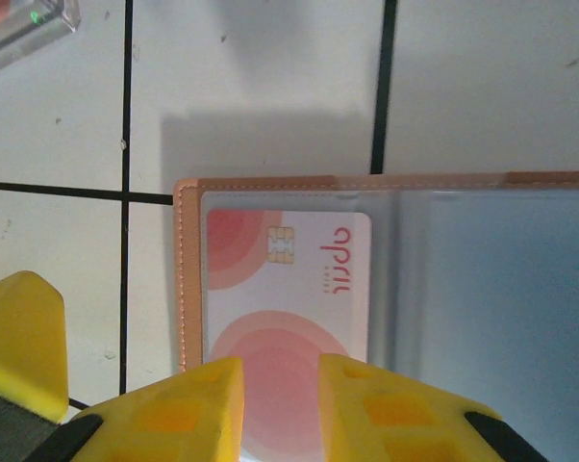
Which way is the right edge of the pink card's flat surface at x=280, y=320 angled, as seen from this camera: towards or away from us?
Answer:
towards
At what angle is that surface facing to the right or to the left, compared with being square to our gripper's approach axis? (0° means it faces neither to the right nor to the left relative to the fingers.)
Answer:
25° left
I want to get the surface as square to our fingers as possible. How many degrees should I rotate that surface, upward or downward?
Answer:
turn it 22° down
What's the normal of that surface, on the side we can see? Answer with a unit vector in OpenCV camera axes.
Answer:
(-0.36, 0.06, -0.93)
